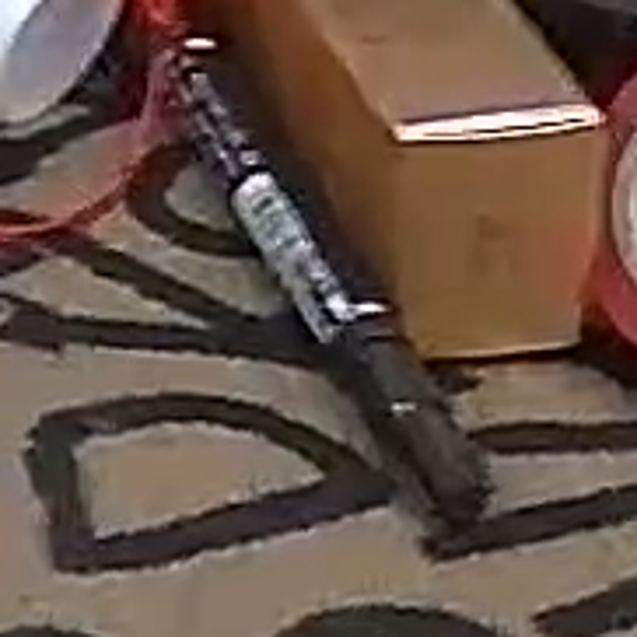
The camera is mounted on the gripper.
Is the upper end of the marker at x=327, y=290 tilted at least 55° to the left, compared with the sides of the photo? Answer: no
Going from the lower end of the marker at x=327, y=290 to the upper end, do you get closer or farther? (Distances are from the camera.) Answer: farther
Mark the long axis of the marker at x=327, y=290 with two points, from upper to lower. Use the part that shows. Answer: x=169, y=56 and x=482, y=528
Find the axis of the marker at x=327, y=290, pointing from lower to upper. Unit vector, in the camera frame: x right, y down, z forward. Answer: x=-0.38, y=-0.60, z=0.71
